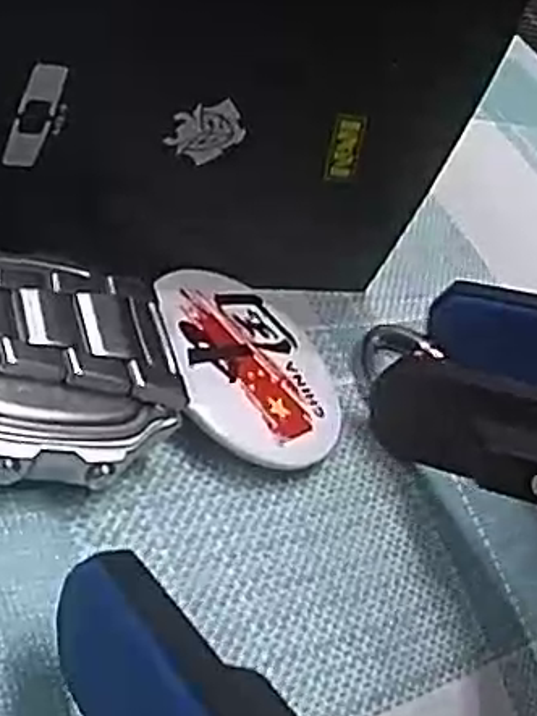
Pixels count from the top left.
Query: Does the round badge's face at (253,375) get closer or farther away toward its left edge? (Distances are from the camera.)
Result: Closer.
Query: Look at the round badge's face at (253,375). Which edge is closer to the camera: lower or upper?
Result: The lower edge.
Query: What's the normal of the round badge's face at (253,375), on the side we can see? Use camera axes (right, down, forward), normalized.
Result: [0.56, -0.64, -0.53]
